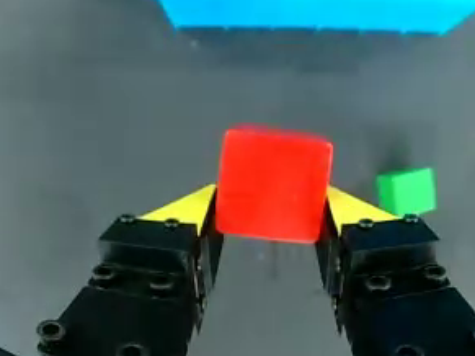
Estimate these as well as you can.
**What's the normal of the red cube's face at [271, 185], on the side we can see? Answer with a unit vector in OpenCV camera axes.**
(-0.05, 0.16, -0.99)

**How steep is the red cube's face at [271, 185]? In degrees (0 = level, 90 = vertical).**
6 deg

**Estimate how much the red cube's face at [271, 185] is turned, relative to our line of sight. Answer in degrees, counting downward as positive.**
10

